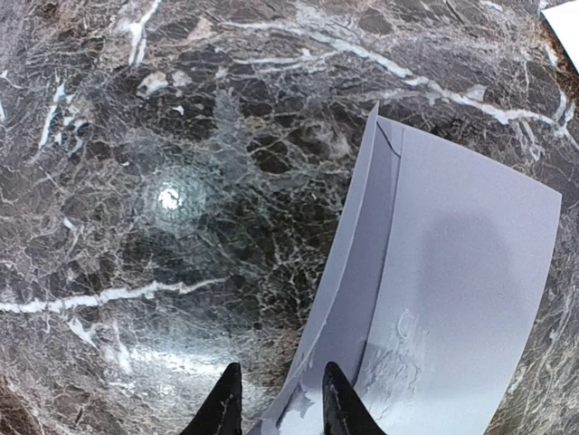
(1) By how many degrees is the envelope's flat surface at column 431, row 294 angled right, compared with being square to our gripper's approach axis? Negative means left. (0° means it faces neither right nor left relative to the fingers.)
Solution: -3
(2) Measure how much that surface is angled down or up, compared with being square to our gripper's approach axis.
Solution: up by 28°
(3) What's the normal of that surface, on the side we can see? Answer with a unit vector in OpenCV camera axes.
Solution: (-0.03, -0.05, -1.00)
